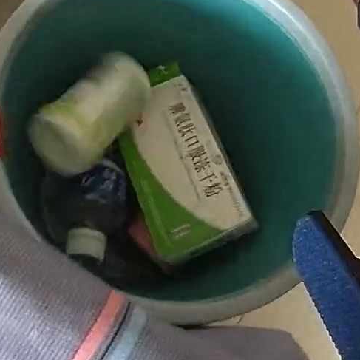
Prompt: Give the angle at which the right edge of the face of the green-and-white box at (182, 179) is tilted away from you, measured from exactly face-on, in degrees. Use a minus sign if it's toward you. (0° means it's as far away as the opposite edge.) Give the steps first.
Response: Normal (right, down, forward): x=-0.13, y=-0.37, z=-0.92
Result: -8

